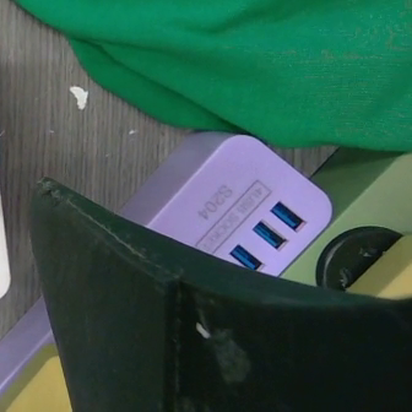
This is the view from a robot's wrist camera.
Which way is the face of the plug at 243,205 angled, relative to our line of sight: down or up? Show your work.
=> Normal (right, down, forward): x=0.41, y=0.19, z=-0.89
Result: Down.
